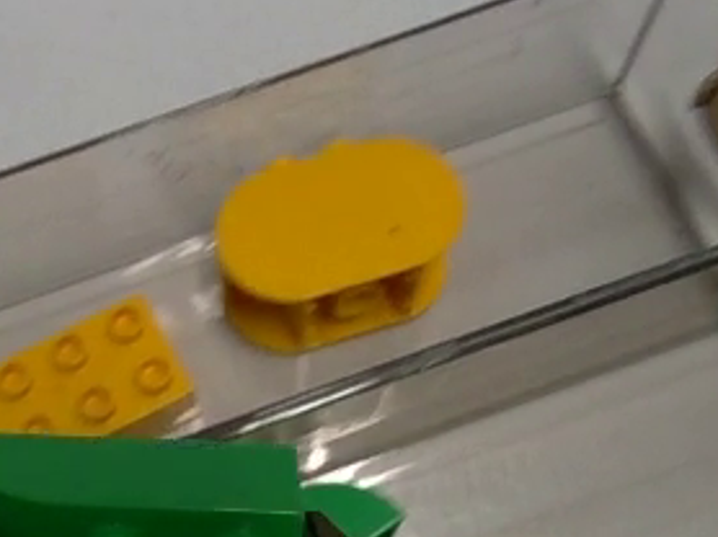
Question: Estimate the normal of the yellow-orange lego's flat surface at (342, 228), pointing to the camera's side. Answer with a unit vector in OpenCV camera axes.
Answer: [0.08, -0.47, -0.88]

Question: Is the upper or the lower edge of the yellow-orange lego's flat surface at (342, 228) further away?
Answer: The upper edge

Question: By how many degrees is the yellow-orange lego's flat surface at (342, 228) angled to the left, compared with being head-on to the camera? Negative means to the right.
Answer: -4

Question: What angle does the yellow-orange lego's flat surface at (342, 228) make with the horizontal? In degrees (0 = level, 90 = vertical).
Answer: 1°

